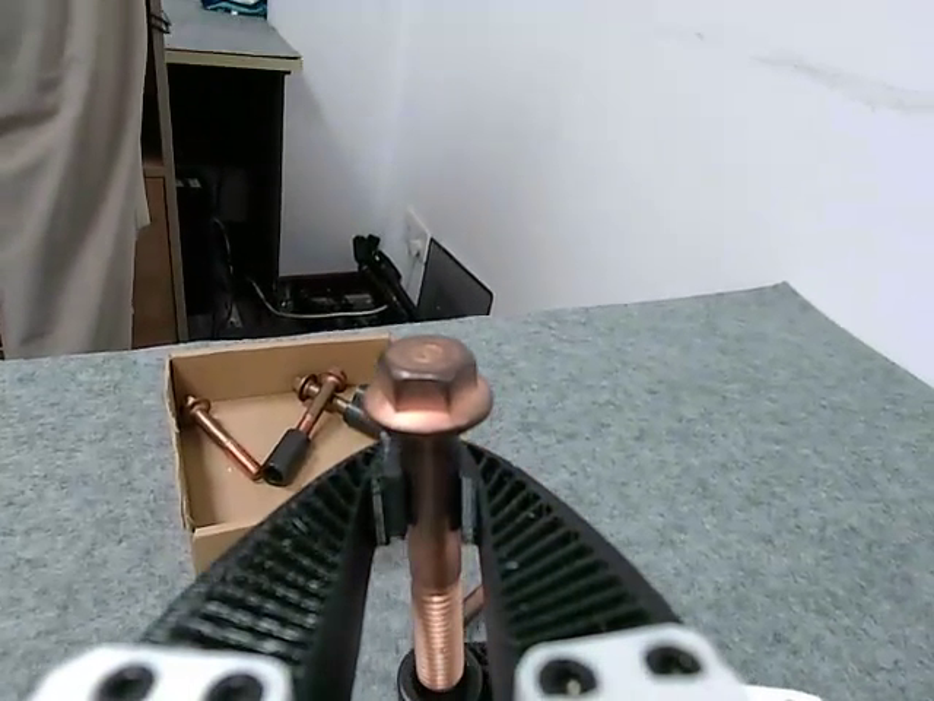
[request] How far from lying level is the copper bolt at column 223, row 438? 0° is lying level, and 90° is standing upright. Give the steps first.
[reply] Ends: upper column 185, row 398; lower column 259, row 477
Axis, lower to upper (right, down, forward): [-0.73, -0.57, 0.37]
Up: [0.08, -0.85, -0.53]
Result: 13 degrees
